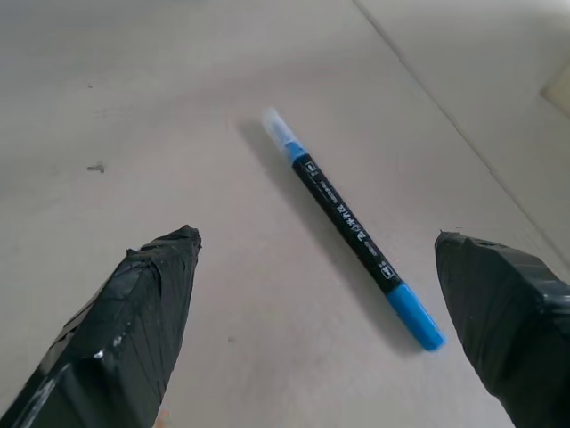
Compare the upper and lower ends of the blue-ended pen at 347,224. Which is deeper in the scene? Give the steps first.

Ends: lower 437,348; upper 266,111
Axis, upper to lower (right, down, forward): [0.53, 0.80, -0.29]
Result: upper

